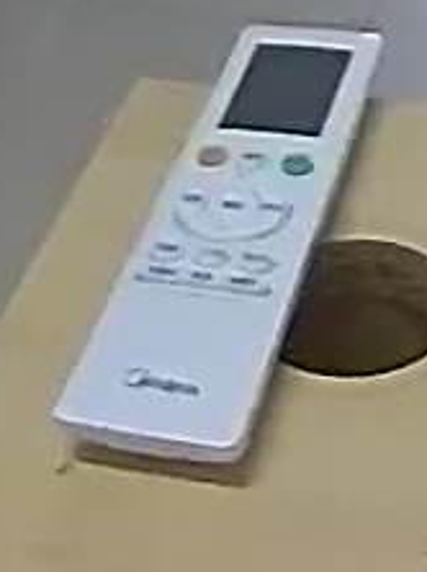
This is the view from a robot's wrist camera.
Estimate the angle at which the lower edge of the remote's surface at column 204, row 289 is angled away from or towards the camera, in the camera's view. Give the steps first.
Normal (right, down, forward): x=-0.08, y=-0.73, z=-0.68
Result: towards by 47°

